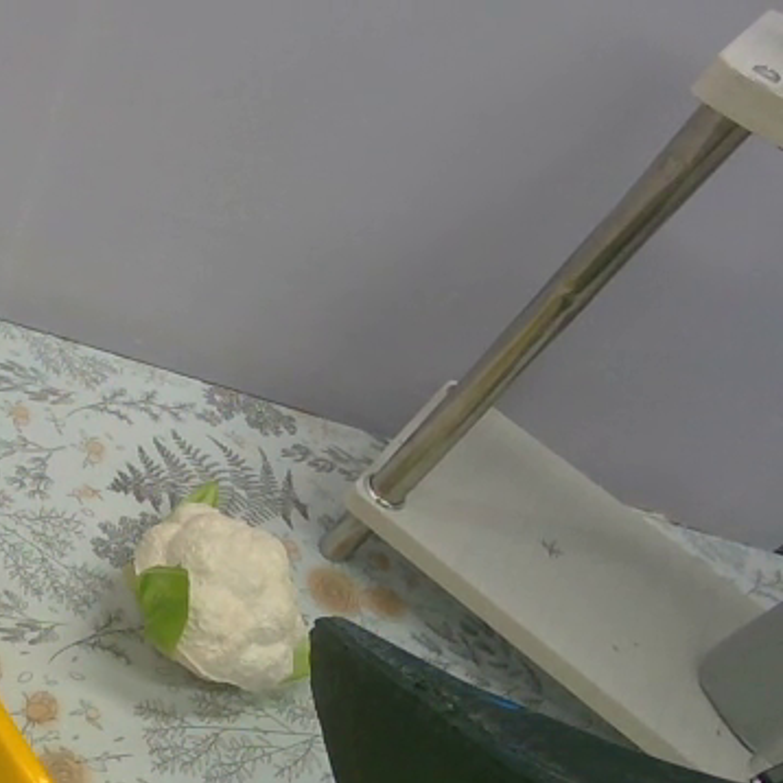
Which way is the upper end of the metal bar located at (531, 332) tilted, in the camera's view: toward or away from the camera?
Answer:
toward the camera
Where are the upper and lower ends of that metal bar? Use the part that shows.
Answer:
(729, 119) and (377, 499)
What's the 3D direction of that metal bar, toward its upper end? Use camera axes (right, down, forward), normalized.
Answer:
(0.52, -0.68, -0.51)
